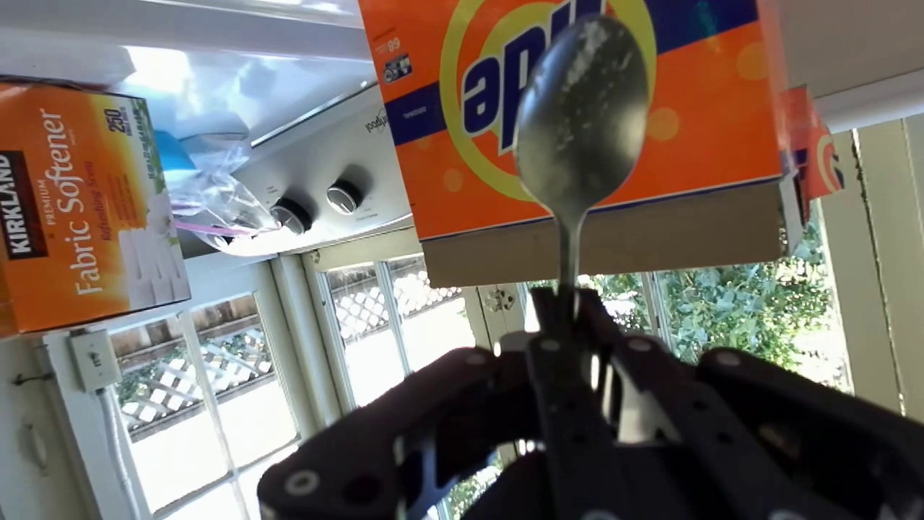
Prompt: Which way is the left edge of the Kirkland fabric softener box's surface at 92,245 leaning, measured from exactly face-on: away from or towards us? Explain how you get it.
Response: Normal (right, down, forward): (0.84, -0.15, -0.53)
Result: Towards us

